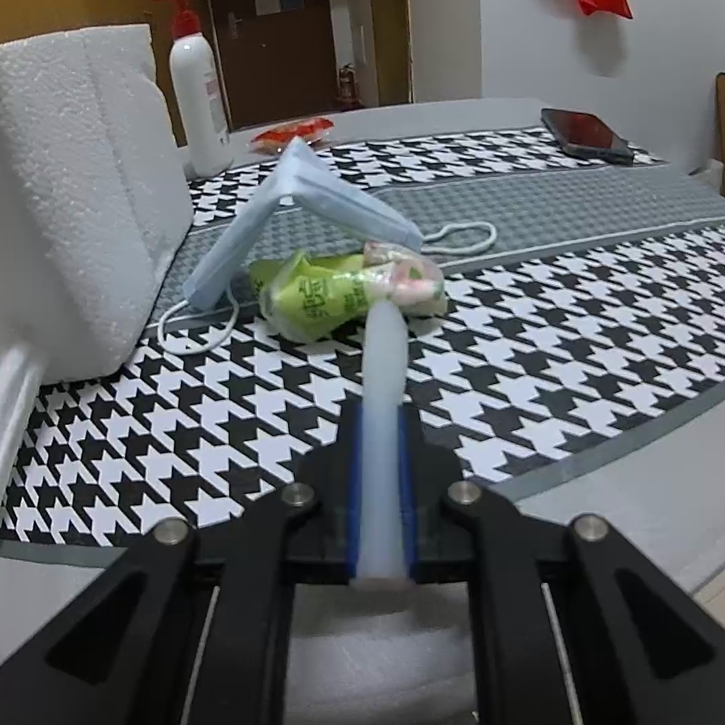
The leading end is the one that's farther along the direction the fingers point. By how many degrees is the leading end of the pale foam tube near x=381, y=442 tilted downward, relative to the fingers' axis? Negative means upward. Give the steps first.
Ends: upper x=385, y=301; lower x=377, y=582
Axis, lower to upper (right, down, forward): (0.06, -0.65, 0.76)
Fingers: (0.03, -0.38, 0.92)
Result: -18
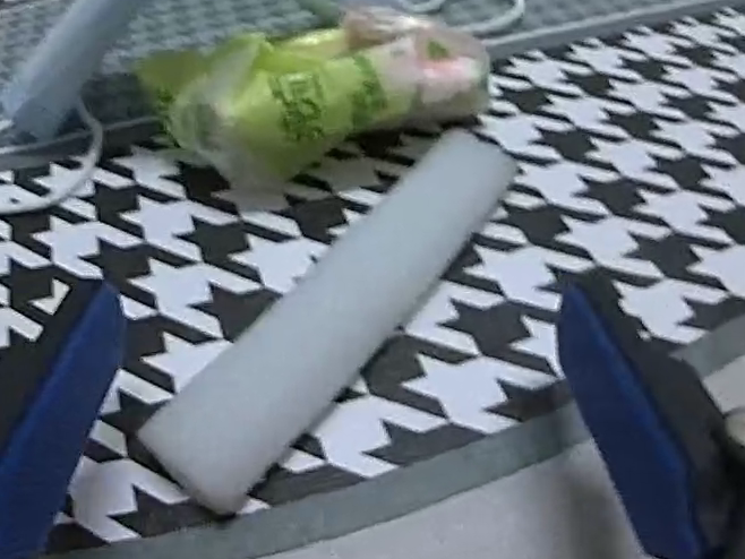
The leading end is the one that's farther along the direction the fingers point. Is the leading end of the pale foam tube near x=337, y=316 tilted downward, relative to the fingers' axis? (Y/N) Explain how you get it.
Ends: upper x=488, y=139; lower x=179, y=484
Axis, lower to upper (right, down, forward): (0.56, -0.65, 0.52)
Fingers: (-0.05, -0.49, 0.87)
Result: N
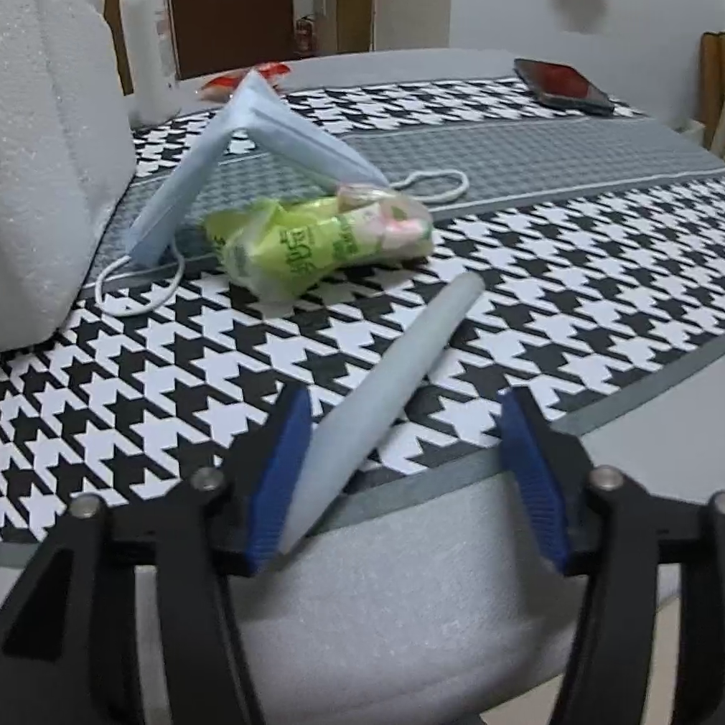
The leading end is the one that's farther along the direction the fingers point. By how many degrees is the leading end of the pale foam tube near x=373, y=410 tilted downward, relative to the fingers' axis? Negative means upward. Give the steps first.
Ends: upper x=472, y=271; lower x=270, y=543
Axis, lower to upper (right, down, forward): (0.55, -0.67, 0.50)
Fingers: (0.09, -0.43, 0.90)
Result: -25
